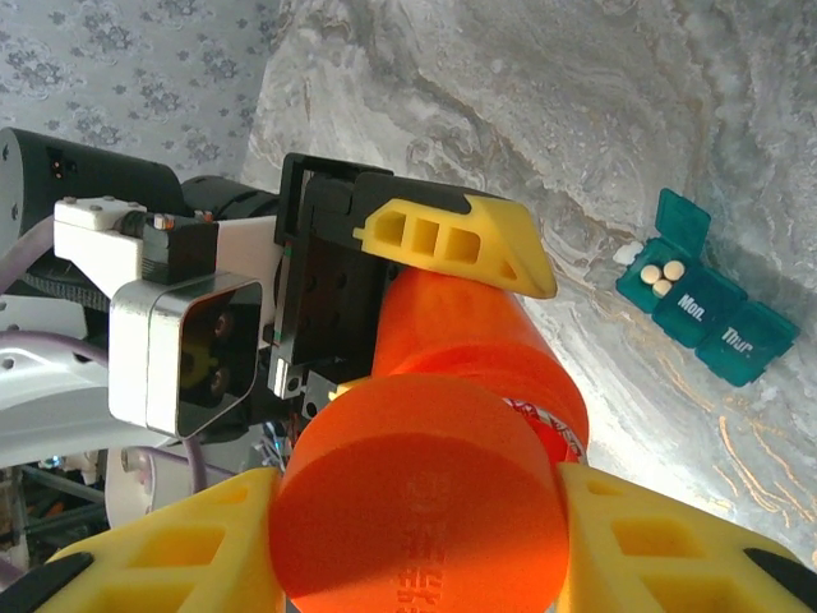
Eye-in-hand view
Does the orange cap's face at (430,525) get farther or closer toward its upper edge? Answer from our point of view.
closer
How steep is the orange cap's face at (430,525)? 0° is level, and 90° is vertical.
46 deg
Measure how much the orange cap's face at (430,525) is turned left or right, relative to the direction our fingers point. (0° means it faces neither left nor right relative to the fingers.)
left by 1 deg
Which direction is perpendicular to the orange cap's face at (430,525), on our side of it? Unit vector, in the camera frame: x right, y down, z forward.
[-0.02, 0.27, -0.96]
